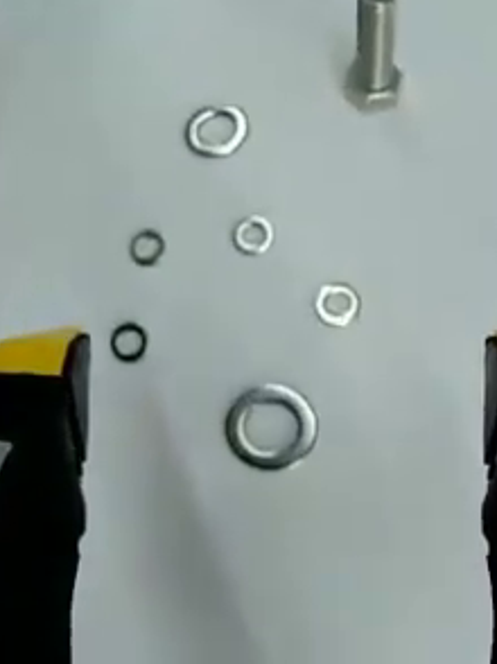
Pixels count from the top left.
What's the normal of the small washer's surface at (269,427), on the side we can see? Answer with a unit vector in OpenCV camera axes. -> (-0.15, -0.26, -0.96)
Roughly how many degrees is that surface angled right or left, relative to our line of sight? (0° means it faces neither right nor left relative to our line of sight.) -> Left by 6°.
